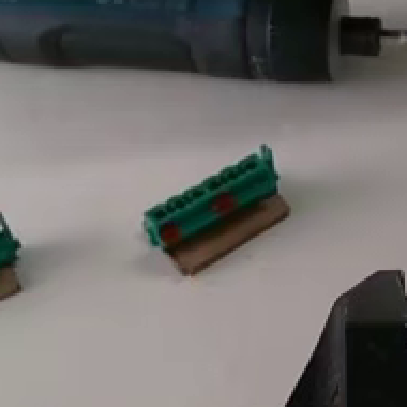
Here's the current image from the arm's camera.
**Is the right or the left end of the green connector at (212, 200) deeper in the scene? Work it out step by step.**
Ends: left (146, 234); right (278, 167)
Axis, right to left (right, down, forward): (-0.87, 0.45, -0.21)
Result: right

